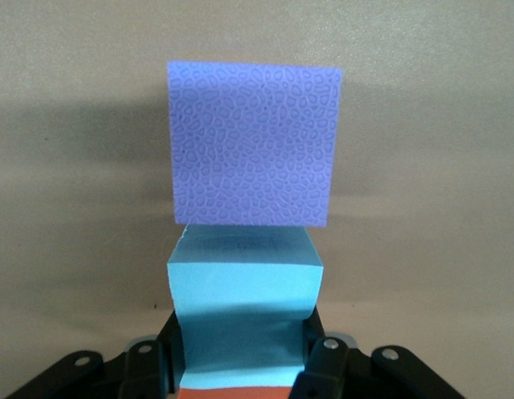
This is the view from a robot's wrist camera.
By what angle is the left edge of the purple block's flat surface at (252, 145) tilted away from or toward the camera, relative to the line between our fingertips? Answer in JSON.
{"direction": "toward", "degrees": 2}
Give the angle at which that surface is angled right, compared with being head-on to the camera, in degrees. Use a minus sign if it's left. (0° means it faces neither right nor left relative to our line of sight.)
0
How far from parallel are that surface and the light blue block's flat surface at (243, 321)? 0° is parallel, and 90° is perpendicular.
3 degrees
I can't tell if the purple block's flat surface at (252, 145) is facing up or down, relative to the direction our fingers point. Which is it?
down
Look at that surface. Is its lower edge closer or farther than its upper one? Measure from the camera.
farther
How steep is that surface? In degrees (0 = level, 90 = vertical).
1 degree
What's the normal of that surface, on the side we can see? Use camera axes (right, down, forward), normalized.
[0.02, 0.32, -0.95]
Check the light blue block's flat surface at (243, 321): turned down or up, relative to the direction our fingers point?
down
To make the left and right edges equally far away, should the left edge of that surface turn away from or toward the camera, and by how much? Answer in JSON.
{"turn": "none", "degrees": 0}
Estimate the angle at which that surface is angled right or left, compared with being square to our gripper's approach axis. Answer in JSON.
{"direction": "right", "degrees": 3}
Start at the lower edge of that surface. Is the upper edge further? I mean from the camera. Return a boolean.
false
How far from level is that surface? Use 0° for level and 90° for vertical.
4 degrees
